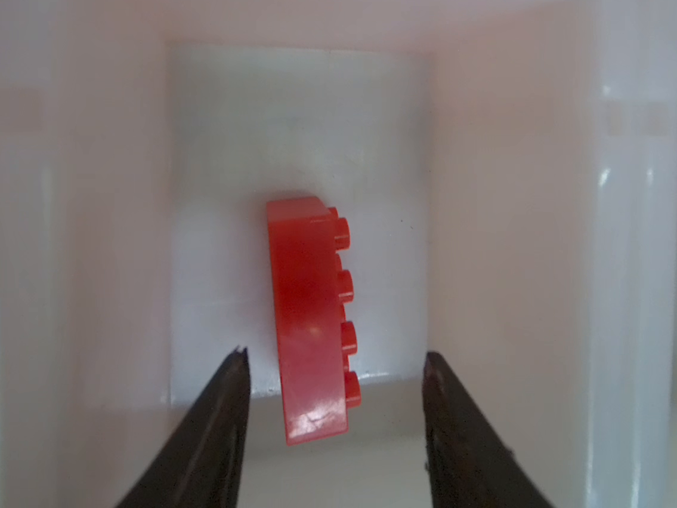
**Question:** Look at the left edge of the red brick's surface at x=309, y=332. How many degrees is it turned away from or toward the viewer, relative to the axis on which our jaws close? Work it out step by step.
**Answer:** Normal (right, down, forward): (0.18, 0.29, -0.94)
Line between the fingertips: (1.00, -0.01, 0.02)
Result: 9 degrees toward

